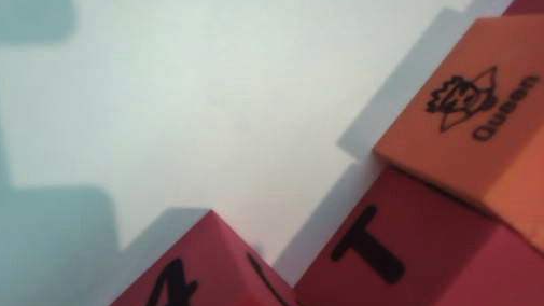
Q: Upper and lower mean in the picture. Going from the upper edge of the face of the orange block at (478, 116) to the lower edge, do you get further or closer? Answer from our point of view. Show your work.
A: Normal (right, down, forward): (-0.74, -0.56, -0.38)
Result: Closer.
